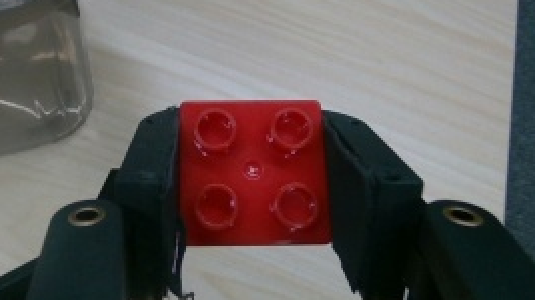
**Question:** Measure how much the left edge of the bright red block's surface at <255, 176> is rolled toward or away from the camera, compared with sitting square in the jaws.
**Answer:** toward by 1 deg

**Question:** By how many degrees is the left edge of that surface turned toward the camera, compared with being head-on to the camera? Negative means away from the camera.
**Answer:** 7

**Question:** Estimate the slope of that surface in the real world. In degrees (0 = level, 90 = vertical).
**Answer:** 8 deg

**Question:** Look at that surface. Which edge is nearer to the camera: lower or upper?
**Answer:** lower

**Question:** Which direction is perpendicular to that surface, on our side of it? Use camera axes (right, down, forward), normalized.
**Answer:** (0.14, -0.27, -0.95)

